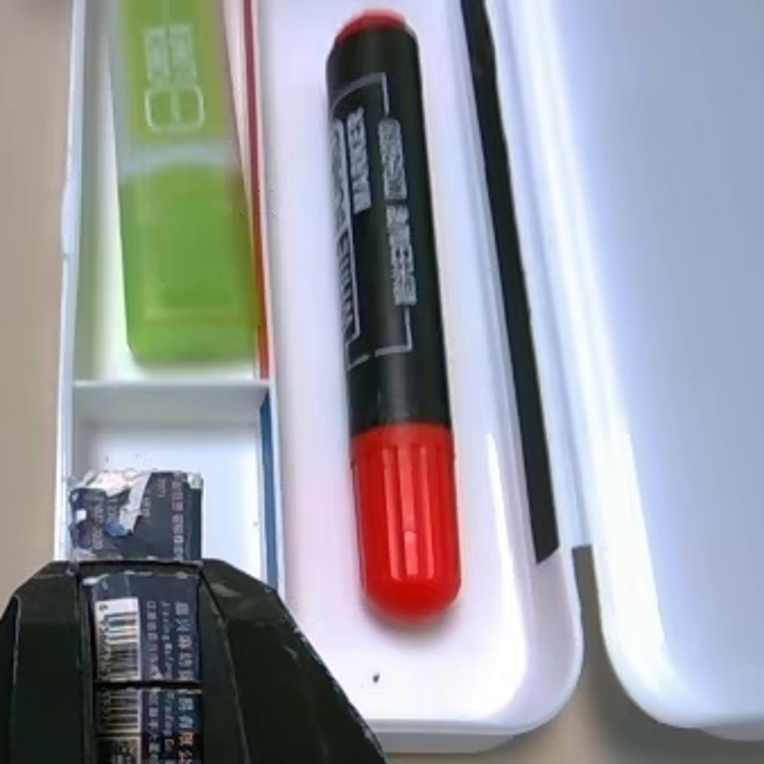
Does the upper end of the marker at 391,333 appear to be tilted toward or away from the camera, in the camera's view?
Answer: Away
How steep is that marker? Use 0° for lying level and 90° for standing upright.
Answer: 1°
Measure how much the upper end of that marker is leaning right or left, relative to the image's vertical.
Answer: 4° left
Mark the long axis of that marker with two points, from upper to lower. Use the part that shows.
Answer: 369,11 and 410,620
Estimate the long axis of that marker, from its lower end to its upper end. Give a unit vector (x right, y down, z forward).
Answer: x=-0.08, y=-0.90, z=0.43
